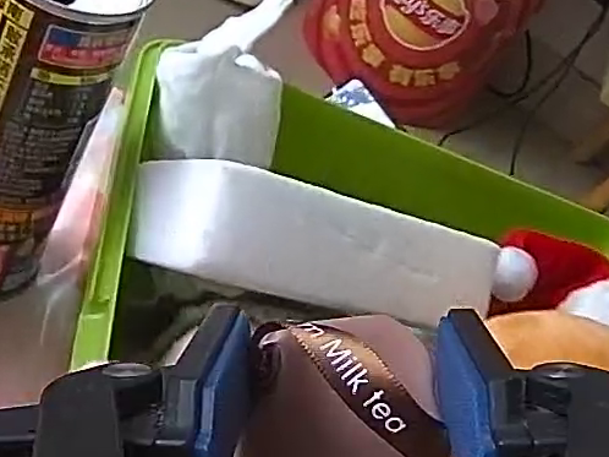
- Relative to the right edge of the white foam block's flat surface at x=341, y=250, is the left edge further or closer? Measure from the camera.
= closer
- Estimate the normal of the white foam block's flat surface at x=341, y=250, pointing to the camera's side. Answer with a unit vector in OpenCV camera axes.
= x=0.47, y=0.05, z=-0.88
